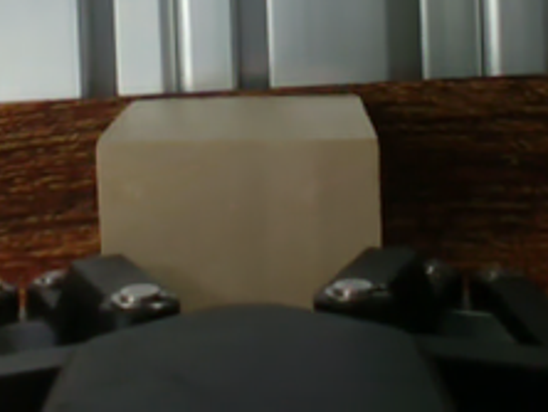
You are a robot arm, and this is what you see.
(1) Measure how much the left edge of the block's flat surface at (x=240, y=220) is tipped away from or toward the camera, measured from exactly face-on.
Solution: 2° away.
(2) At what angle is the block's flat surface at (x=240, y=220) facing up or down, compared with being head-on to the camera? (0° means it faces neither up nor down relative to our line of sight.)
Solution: 10° down.
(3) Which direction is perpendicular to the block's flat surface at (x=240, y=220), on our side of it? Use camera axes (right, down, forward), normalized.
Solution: x=0.00, y=0.16, z=-0.99
